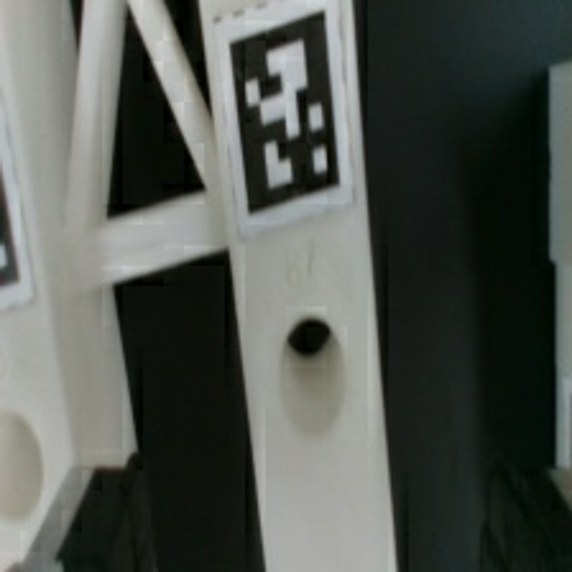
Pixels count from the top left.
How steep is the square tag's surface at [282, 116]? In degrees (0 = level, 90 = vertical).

0 degrees

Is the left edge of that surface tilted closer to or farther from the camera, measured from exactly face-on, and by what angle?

1 degree farther

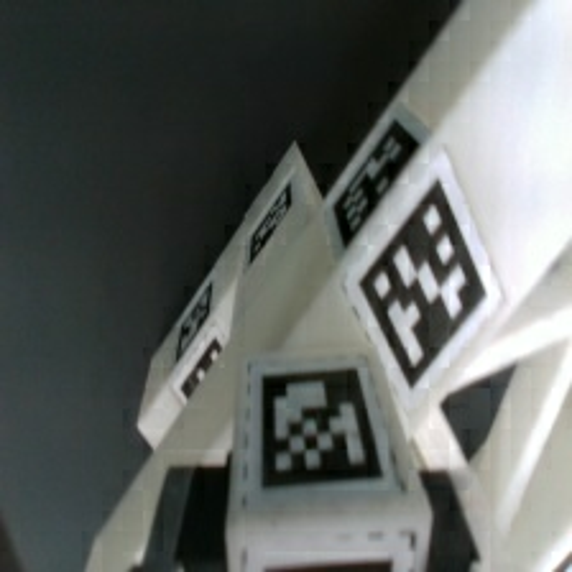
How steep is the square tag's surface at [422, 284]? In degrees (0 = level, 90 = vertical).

2 degrees

